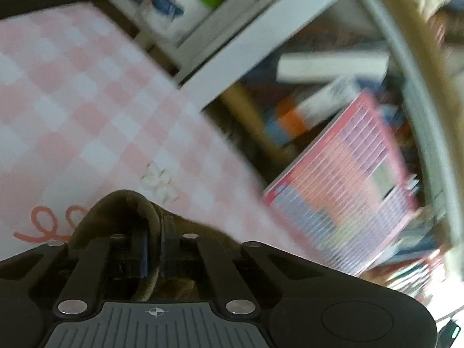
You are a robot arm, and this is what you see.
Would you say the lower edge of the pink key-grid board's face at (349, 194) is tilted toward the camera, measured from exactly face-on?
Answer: no
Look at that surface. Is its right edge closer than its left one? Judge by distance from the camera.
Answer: no
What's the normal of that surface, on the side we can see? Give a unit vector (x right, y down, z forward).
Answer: x=0.26, y=0.38, z=-0.89
